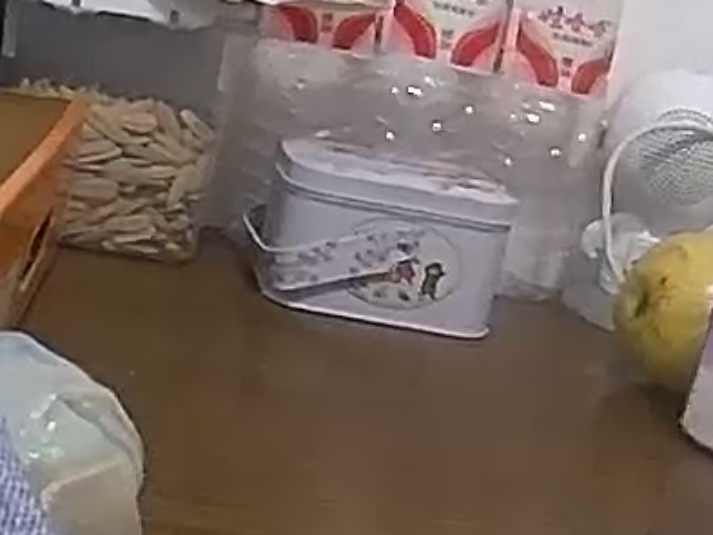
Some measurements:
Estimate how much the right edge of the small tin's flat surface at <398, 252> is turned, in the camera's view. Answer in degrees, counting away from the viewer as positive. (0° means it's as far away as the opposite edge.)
14
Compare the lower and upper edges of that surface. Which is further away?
the lower edge
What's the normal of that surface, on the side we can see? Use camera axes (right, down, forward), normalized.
[0.20, 0.22, -0.96]
